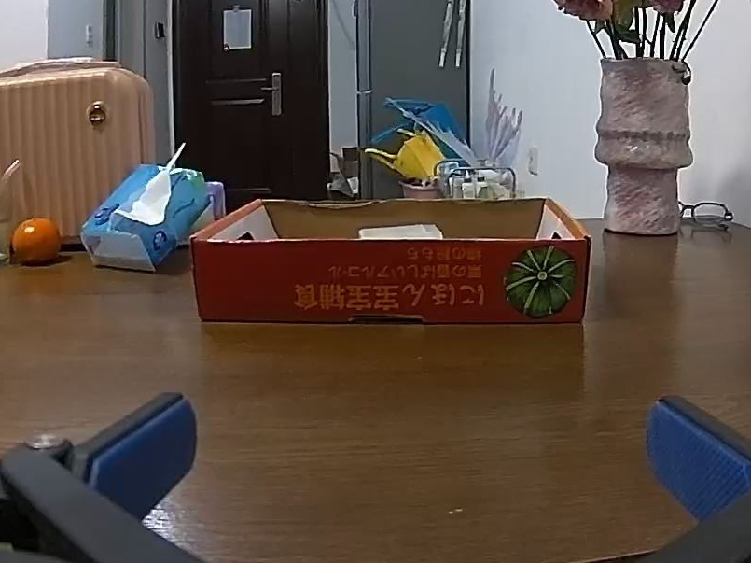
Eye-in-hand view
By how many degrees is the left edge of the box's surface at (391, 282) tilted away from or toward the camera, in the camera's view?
away by 4 degrees
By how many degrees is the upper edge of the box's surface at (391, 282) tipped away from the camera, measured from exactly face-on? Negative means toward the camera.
-20
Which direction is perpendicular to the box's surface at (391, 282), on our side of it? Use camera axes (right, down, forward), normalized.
x=-0.09, y=0.33, z=-0.94
